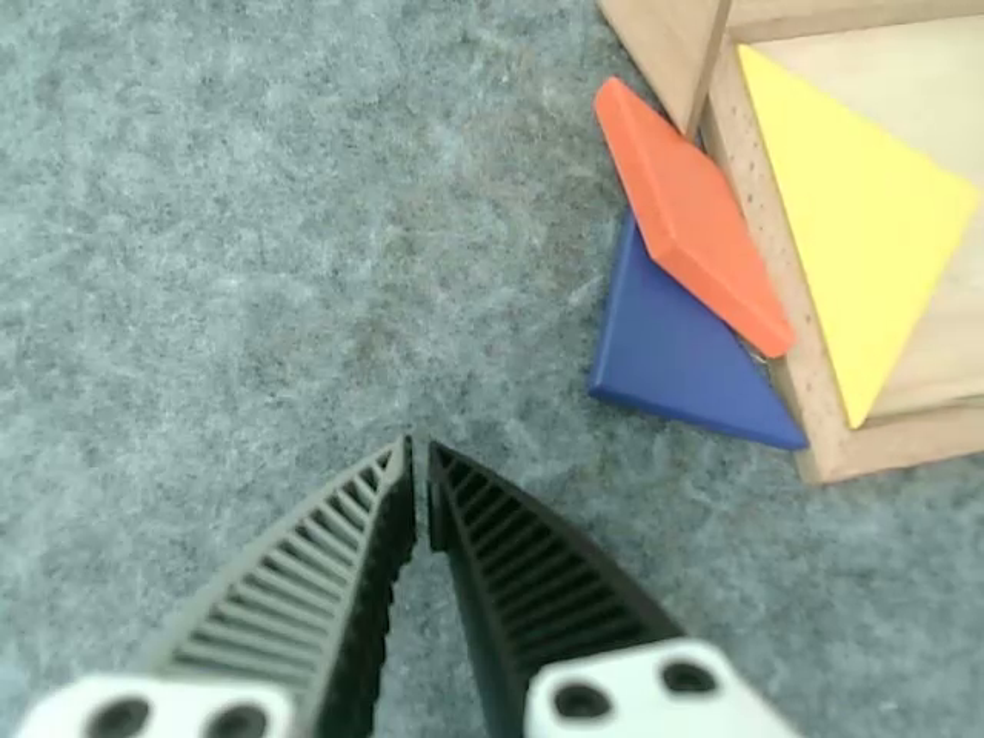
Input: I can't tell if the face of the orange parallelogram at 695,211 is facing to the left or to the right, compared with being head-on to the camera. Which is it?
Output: right
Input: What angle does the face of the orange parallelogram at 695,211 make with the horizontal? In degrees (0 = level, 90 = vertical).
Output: 31 deg
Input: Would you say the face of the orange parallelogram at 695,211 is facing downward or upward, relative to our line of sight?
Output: up
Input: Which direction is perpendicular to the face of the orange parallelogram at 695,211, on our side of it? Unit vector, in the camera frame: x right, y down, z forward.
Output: (0.52, -0.42, -0.74)
